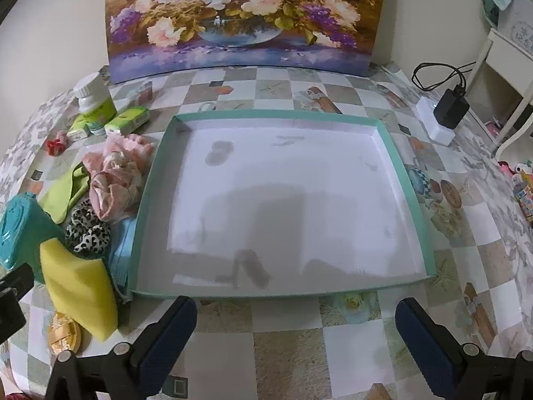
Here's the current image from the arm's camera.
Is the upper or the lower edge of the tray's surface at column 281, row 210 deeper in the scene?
Upper.

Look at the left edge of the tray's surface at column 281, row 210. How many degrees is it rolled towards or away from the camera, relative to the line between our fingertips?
7 deg towards.

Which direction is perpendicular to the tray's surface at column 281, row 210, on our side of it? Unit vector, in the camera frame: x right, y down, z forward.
(0.02, -0.55, -0.84)

